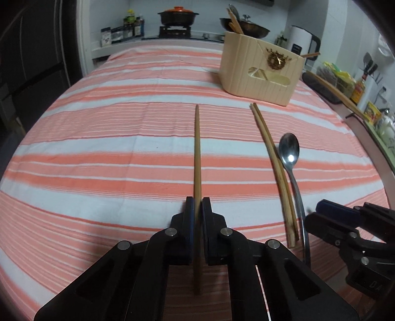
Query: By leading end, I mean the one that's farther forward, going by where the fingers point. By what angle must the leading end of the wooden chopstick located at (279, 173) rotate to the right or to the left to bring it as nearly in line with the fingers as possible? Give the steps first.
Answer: Ends: upper (252, 103); lower (294, 247)
Axis, lower to upper (right, down, forward): (0.06, -0.76, 0.65)
Fingers: (-0.02, -0.25, 0.97)
Result: turn it 5° left
